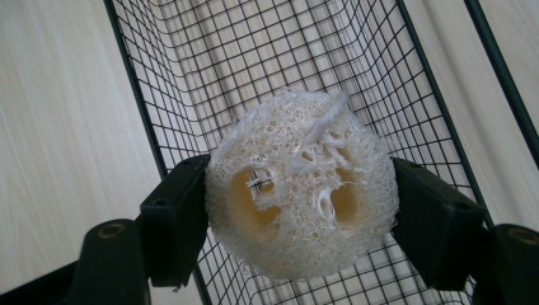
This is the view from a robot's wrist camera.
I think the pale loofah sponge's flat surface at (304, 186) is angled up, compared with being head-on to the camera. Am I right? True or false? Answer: false
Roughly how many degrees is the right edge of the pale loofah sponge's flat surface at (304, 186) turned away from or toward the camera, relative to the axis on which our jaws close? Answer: toward by 4°
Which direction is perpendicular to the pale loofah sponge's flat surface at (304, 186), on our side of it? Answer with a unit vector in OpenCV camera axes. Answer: (-0.07, 0.18, -0.98)
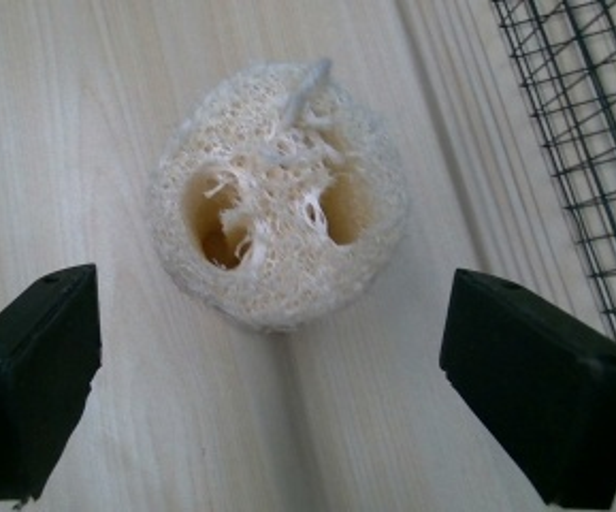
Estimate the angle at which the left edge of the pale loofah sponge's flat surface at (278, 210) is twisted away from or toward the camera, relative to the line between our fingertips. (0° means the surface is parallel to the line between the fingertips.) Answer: away by 4°
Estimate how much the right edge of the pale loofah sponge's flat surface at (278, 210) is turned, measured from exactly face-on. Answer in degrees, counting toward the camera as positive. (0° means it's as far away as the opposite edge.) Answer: -3
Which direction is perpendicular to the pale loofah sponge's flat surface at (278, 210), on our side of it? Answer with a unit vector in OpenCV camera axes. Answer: (0.11, 0.06, -0.99)
